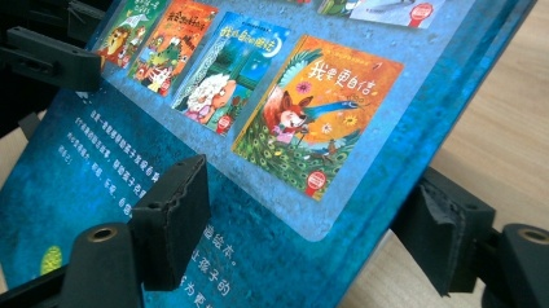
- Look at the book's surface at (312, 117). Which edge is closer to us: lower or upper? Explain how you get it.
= Normal (right, down, forward): x=-0.44, y=-0.23, z=-0.87
Result: Lower
